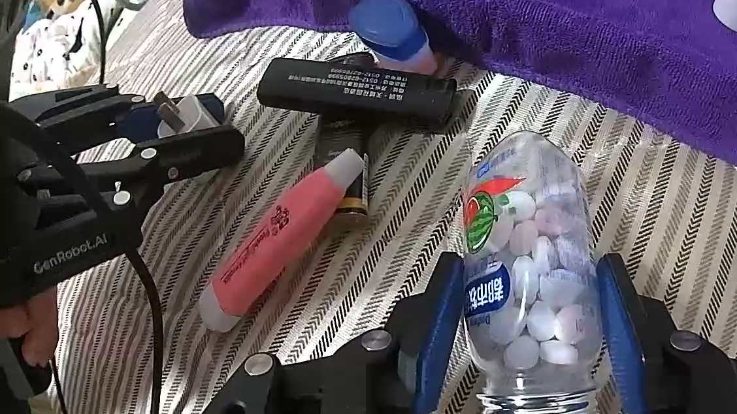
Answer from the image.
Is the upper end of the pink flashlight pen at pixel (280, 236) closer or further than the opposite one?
Closer.
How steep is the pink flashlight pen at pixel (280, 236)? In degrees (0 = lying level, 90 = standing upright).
8°.
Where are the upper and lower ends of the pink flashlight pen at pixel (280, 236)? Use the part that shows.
(361, 152) and (206, 325)
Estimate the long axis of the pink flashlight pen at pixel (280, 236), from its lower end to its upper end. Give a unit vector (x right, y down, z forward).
(0.71, -0.69, -0.16)
